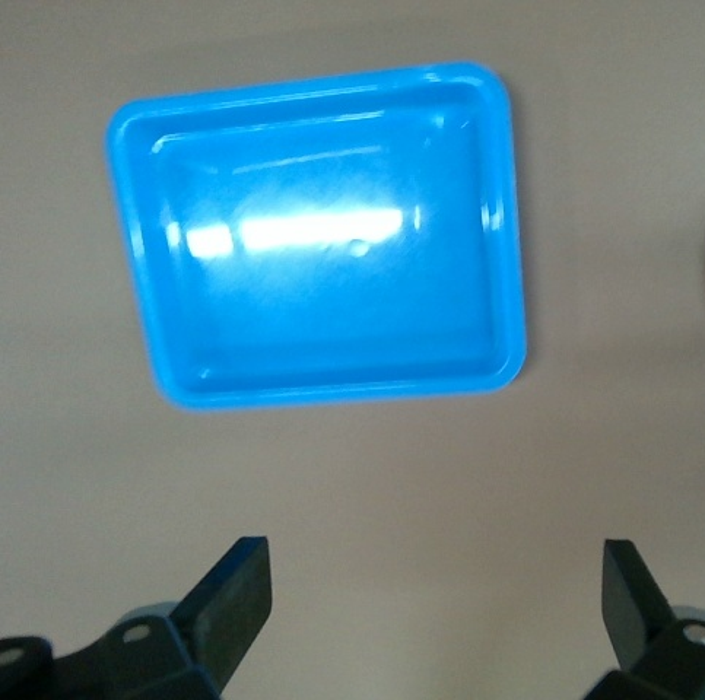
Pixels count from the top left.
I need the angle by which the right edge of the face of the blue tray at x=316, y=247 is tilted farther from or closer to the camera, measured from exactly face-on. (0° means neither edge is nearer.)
18° closer to the camera
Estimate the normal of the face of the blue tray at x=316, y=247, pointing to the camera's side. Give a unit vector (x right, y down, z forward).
[-0.25, 0.21, -0.94]
